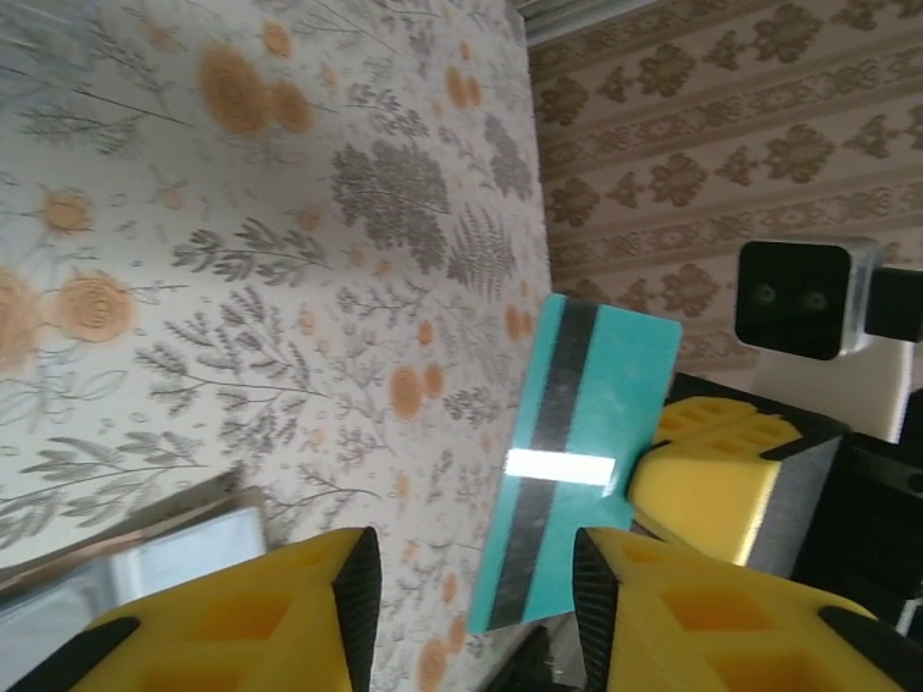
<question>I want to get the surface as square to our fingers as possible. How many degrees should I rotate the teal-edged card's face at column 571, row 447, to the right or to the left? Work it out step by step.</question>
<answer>Normal (right, down, forward): x=0.51, y=0.21, z=-0.83
Fingers: x=0.01, y=-0.43, z=0.90
Result: Turn it 32° left.</answer>
